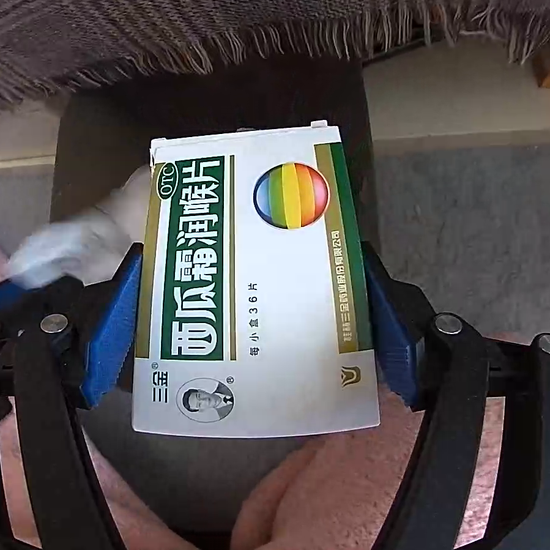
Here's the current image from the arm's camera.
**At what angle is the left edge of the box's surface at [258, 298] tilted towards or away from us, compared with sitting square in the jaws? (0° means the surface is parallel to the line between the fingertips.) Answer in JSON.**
{"direction": "away", "degrees": 8}

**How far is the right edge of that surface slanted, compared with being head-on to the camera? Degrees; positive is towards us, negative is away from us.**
6

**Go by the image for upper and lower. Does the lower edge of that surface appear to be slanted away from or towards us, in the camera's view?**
towards

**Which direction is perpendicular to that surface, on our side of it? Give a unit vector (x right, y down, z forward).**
[-0.07, -0.25, -0.97]

